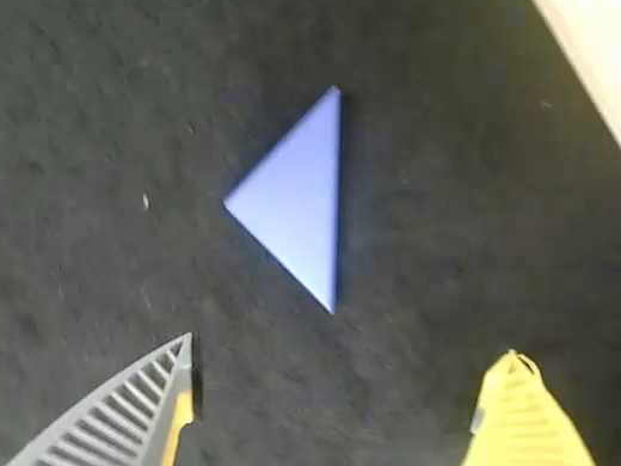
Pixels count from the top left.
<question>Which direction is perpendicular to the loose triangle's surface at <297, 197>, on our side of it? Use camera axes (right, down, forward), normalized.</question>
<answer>[-0.02, 0.19, -0.98]</answer>
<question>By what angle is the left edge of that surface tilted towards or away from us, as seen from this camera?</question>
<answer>3° away from us.</answer>
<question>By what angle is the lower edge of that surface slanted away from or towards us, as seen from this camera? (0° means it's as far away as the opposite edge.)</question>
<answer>7° away from us.</answer>
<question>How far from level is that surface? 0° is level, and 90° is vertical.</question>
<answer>1°.</answer>
